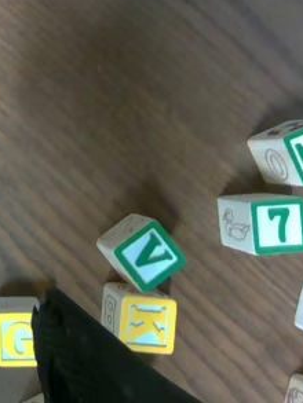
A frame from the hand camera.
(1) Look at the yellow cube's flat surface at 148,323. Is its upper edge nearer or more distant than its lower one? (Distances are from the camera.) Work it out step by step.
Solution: Normal (right, down, forward): [0.41, 0.08, -0.91]
Result: nearer
